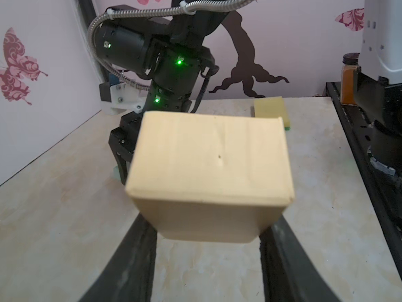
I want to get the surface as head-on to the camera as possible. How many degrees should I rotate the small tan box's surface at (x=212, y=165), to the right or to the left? 0°
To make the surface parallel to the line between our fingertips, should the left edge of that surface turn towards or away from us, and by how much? Turn it towards us by 2°
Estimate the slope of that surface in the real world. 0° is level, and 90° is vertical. 31°
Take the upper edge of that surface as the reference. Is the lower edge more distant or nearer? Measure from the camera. Nearer
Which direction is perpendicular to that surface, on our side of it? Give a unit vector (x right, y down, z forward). x=-0.04, y=-0.40, z=-0.91
